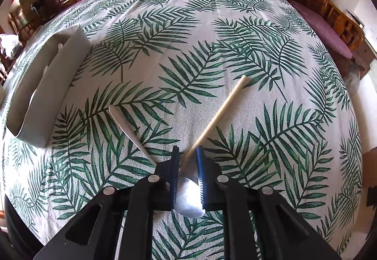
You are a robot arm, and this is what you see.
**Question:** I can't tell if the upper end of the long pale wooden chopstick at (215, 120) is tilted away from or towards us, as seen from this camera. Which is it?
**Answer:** away

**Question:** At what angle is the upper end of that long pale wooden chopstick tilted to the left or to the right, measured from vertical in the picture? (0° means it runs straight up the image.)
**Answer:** 36 degrees right

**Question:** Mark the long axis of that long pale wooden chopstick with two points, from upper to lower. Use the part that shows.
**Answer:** (245, 75) and (182, 163)

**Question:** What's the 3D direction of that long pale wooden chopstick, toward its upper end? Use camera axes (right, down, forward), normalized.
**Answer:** [0.61, -0.76, 0.23]

